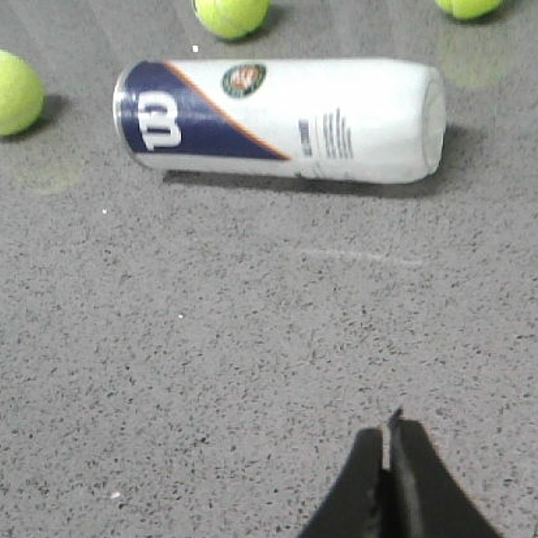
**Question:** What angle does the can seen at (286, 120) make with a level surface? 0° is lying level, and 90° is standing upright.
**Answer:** 2°

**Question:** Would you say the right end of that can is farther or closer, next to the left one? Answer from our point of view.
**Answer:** closer

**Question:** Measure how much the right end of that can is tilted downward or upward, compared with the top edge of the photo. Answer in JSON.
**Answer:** {"direction": "down", "degrees": 3}

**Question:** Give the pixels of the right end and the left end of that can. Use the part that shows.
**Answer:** (444, 129) and (113, 110)

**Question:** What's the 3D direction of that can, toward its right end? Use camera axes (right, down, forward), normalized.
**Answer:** x=0.88, y=0.11, z=-0.47

